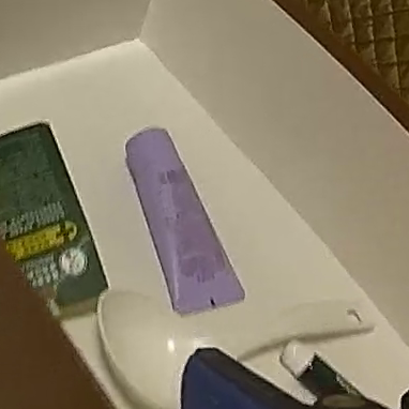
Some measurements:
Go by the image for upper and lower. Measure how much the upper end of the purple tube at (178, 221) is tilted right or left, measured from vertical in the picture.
21 degrees left.
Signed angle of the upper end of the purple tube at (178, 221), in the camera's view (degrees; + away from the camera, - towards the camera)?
21
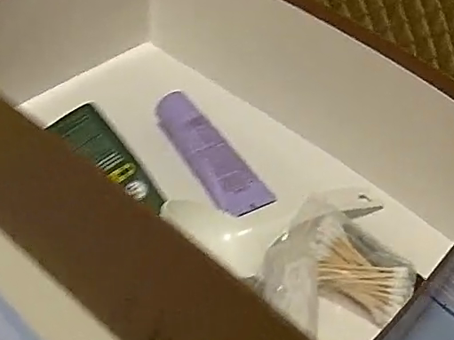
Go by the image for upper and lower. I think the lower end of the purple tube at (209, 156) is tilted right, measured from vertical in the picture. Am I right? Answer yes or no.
Yes.
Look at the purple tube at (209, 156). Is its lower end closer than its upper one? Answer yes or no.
Yes.
